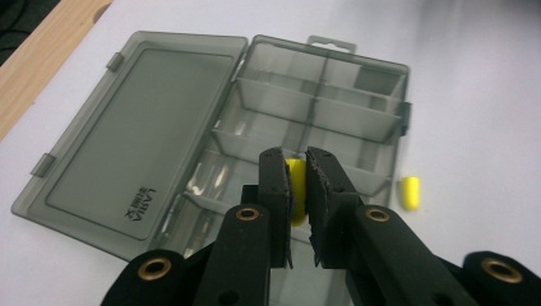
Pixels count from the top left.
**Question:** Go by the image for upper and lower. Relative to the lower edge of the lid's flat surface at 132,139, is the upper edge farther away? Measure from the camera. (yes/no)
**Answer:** yes

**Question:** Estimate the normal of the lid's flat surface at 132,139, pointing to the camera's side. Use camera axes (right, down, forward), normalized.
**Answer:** x=-0.03, y=-0.40, z=-0.92

